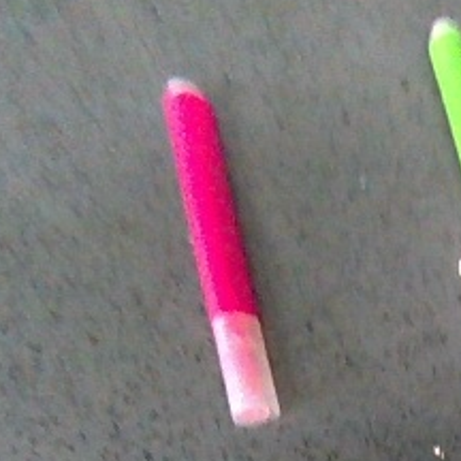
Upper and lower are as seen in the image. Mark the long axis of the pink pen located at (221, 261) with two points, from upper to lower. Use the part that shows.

(181, 79) and (257, 424)

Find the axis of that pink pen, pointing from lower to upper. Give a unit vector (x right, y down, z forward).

x=-0.13, y=-0.81, z=0.58

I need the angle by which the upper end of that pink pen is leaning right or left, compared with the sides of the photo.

12° left

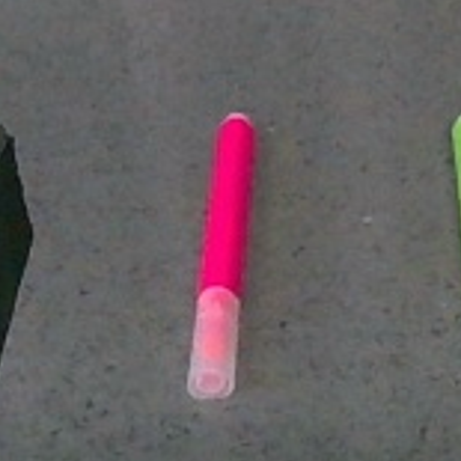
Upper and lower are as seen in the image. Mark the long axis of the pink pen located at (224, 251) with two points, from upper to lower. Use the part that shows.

(238, 114) and (209, 397)

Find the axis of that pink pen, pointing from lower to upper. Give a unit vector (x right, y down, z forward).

x=0.06, y=-0.72, z=0.70

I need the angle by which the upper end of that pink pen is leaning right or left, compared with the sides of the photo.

6° right

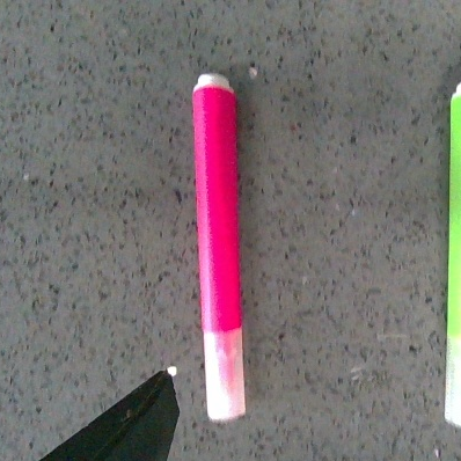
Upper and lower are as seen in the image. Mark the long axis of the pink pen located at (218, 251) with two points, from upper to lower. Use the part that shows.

(212, 74) and (225, 420)

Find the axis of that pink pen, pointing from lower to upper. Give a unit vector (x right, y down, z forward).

x=-0.03, y=-1.00, z=0.05

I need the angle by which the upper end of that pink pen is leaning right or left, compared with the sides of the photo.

2° left

